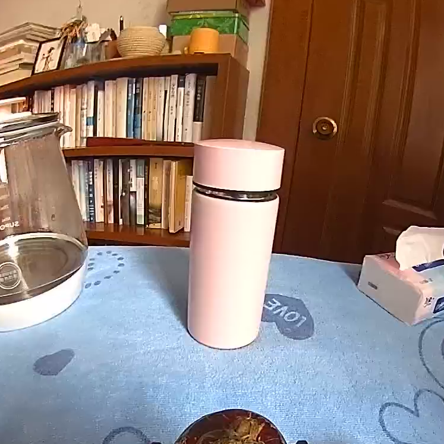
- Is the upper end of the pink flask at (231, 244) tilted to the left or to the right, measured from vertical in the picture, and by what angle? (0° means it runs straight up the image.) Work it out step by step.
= Ends: upper (244, 140); lower (219, 348)
Result: right by 7 deg
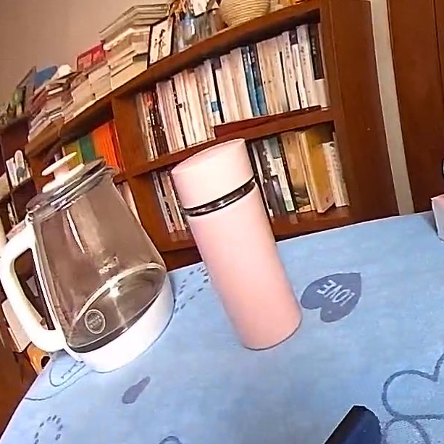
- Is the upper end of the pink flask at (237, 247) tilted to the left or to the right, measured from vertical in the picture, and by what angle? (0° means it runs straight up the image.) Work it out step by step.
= Ends: upper (205, 149); lower (280, 342)
Result: left by 21 deg
